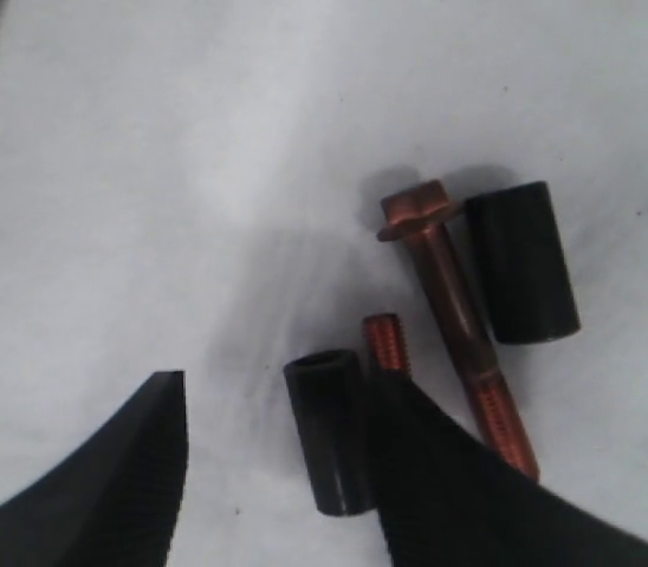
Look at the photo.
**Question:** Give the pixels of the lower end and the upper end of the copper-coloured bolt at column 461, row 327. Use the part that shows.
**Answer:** column 521, row 482 and column 409, row 189

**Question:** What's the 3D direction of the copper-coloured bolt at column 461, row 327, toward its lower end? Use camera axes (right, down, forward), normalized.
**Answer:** (0.35, 0.93, 0.10)

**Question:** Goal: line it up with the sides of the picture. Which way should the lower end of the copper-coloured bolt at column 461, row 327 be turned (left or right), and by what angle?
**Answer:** Turn it 21 degrees left.

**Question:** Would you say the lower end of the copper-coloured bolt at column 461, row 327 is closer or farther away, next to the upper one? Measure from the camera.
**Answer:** Farther away.

